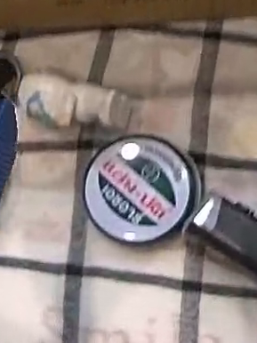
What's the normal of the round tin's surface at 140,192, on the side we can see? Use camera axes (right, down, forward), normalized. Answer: x=-0.22, y=-0.13, z=-0.97
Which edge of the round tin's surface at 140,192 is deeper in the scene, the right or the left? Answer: the left edge
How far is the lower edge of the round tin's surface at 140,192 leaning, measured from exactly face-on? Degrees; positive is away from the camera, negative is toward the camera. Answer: -5
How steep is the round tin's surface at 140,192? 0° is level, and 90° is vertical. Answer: 1 degree
